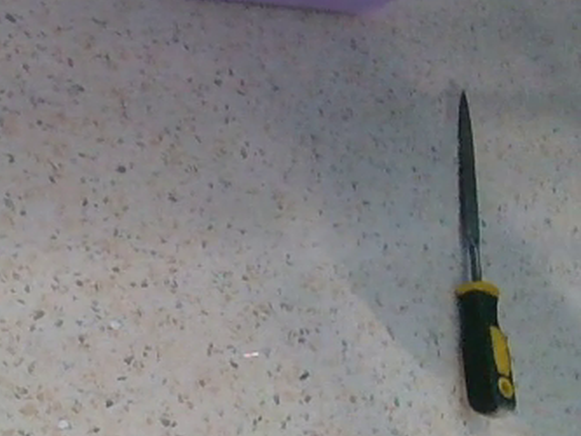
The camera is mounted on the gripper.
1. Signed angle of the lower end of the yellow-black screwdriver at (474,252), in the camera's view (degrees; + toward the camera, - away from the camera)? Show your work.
Ends: lower (489,414); upper (459,94)
Axis, upper to lower (right, down, forward): (-0.03, 0.83, -0.55)
Result: 32
